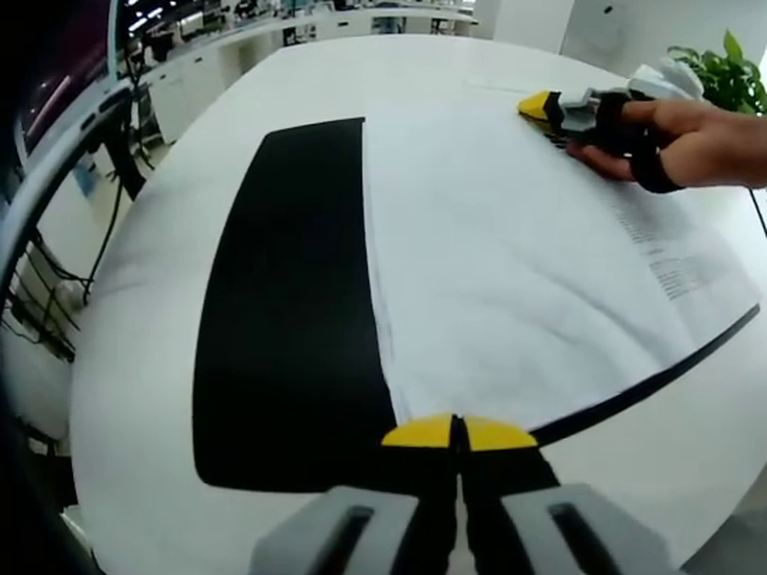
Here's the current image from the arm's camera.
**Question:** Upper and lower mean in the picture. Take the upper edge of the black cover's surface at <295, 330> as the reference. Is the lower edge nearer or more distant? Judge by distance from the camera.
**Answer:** nearer

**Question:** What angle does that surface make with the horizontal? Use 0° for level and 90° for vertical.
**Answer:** 1°

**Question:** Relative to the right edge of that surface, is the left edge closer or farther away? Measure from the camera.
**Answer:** farther away

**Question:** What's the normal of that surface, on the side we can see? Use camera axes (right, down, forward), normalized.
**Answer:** [-0.08, -0.55, -0.83]

